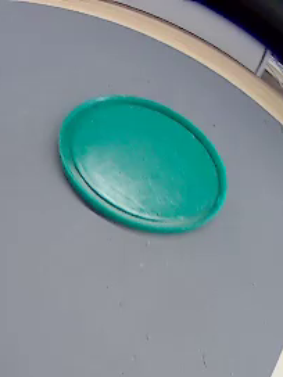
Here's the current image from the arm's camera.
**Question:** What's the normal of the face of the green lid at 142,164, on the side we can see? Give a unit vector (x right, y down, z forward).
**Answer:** [0.24, -0.49, -0.84]

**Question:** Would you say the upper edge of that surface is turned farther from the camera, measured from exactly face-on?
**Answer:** yes

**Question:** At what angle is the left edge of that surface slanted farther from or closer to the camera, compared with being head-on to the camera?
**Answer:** closer by 16 degrees

